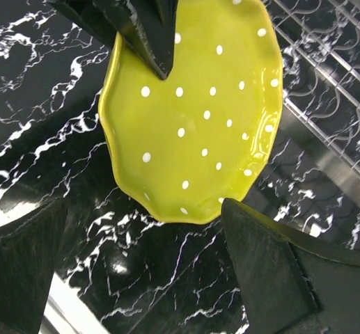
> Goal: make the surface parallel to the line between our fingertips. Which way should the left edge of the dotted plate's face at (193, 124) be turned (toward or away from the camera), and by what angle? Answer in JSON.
{"turn": "away", "degrees": 34}
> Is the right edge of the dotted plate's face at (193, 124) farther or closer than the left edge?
farther
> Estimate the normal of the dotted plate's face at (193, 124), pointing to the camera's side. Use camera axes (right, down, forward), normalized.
x=0.65, y=0.21, z=-0.73
